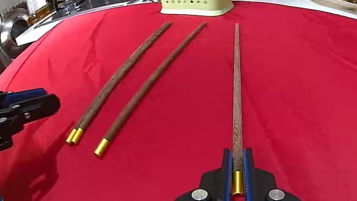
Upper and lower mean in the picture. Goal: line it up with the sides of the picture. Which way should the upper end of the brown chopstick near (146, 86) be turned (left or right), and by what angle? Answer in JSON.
{"turn": "left", "degrees": 39}
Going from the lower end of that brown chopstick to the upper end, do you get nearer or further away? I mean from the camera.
further away
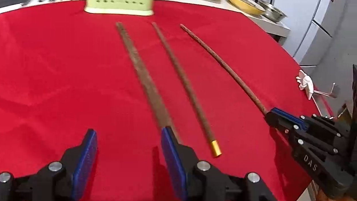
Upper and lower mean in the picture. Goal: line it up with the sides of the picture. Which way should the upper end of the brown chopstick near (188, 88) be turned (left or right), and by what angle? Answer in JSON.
{"turn": "right", "degrees": 26}
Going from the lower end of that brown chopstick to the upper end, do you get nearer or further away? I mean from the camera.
further away
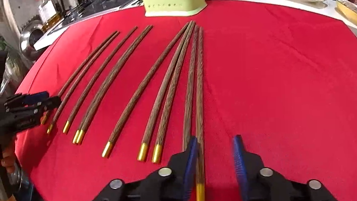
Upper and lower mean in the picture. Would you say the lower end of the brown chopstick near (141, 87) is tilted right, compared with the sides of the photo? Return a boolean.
false
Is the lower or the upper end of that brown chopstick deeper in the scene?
upper
